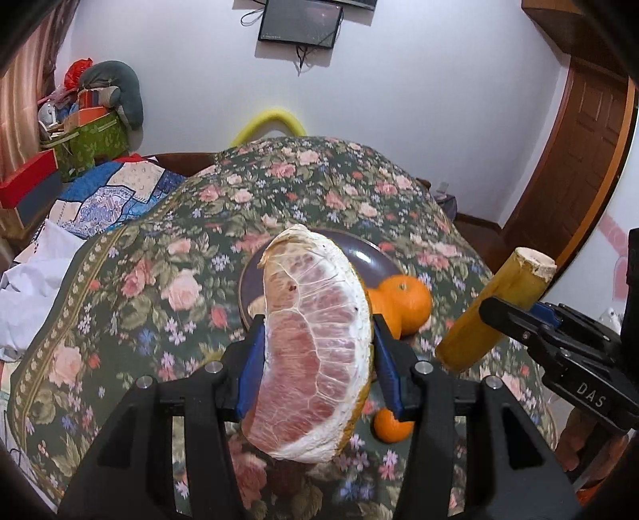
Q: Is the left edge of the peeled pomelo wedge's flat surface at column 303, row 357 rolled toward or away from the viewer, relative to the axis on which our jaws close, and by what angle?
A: Away by 19°.
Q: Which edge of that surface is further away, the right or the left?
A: Left.
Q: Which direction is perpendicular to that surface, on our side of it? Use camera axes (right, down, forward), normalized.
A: (-0.31, -0.34, -0.89)
